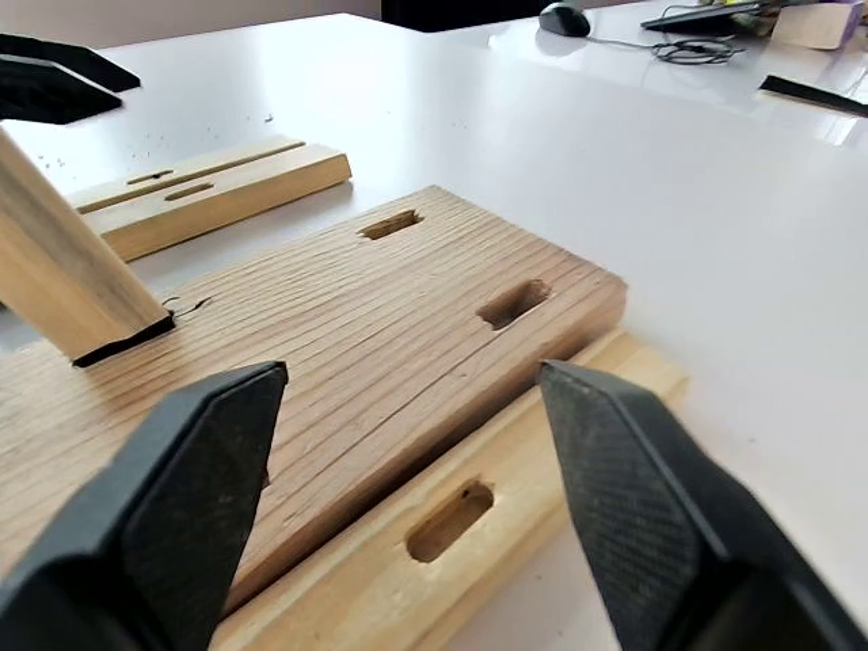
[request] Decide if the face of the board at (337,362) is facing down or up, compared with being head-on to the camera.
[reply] up
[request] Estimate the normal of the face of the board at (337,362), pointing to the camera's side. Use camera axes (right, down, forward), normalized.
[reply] x=0.00, y=-0.72, z=-0.69
